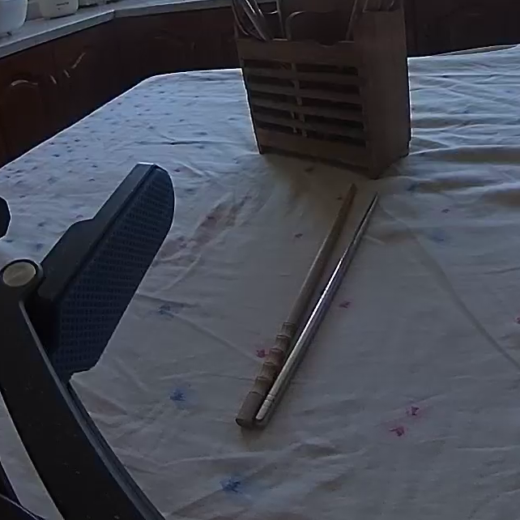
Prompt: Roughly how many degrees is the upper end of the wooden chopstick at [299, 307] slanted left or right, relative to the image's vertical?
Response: right by 25°

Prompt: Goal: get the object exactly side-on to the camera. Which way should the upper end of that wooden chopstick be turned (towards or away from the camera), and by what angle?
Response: turn it towards the camera by 48°

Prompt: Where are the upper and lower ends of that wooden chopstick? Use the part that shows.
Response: [355, 184] and [241, 426]

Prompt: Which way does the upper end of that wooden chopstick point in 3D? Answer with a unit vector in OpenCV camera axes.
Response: (0.37, -0.58, 0.73)

